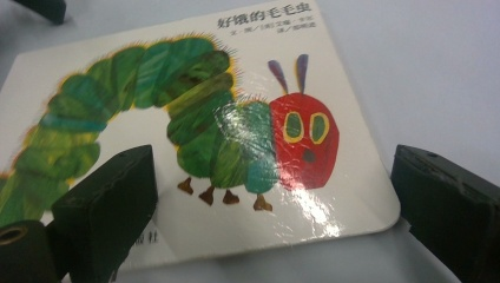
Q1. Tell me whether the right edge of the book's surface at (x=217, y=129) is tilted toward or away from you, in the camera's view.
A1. Toward me.

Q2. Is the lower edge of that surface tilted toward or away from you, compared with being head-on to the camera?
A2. Toward me.

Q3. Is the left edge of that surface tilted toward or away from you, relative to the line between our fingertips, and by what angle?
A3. 9 degrees away from me.

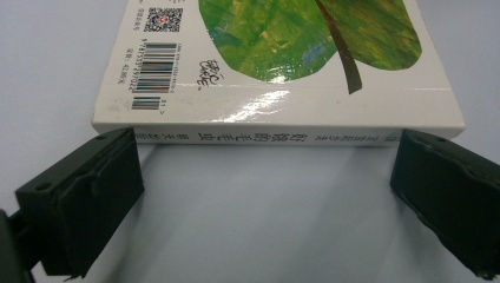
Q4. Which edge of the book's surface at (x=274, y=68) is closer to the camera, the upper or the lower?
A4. The lower edge.

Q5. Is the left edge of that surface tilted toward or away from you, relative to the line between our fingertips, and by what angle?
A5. 1 degree toward me.

